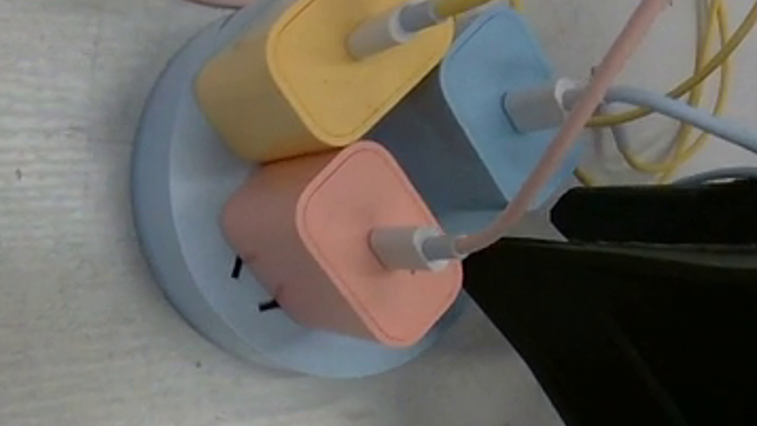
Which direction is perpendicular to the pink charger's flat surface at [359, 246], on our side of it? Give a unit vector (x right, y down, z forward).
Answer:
[0.52, -0.02, -0.86]
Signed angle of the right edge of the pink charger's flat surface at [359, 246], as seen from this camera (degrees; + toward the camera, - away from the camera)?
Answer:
-30
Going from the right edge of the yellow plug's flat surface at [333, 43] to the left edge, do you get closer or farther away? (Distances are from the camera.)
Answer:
Closer
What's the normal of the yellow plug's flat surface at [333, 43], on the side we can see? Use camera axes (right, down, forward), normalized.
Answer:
[0.51, -0.04, -0.86]
